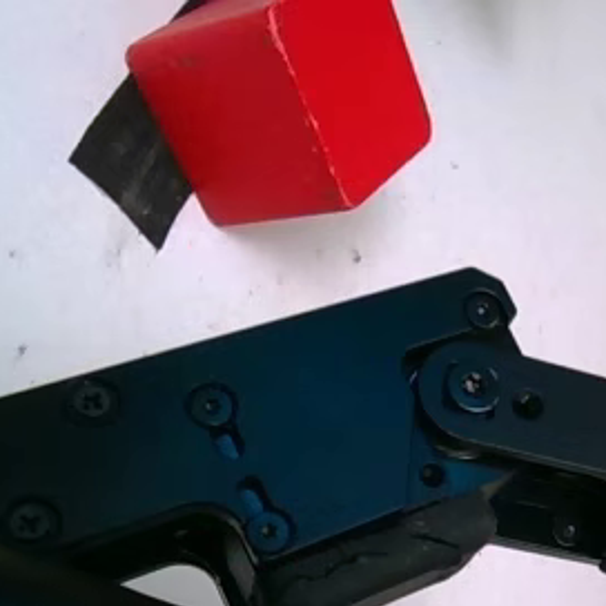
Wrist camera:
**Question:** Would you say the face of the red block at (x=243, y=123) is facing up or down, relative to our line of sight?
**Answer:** down

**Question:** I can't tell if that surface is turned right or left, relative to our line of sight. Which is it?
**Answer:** left

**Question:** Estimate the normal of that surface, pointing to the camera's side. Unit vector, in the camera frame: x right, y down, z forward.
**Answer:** [-0.52, 0.54, -0.66]

